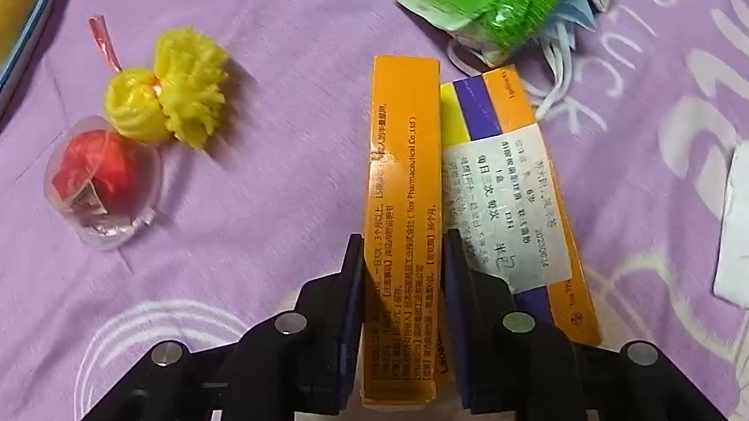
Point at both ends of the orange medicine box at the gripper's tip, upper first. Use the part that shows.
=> (404, 56) and (401, 406)
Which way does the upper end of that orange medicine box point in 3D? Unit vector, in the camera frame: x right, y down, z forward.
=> (0.02, -0.99, 0.11)
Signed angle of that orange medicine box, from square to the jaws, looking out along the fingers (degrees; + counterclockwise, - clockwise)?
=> 0
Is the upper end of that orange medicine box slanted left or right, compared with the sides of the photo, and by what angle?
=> 1 deg right.
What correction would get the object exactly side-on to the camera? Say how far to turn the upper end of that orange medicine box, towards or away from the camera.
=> Turn it 4 deg towards the camera.
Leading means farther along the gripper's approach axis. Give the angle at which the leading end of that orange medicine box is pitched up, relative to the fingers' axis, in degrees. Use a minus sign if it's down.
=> 59
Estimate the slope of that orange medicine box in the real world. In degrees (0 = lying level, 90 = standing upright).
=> 10 deg.
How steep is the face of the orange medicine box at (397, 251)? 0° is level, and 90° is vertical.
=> 11 deg.
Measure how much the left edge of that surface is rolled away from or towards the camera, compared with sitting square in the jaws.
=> 0 deg.
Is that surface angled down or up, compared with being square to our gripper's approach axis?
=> Up.
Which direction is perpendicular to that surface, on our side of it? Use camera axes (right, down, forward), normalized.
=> (-0.06, -0.11, -0.99)
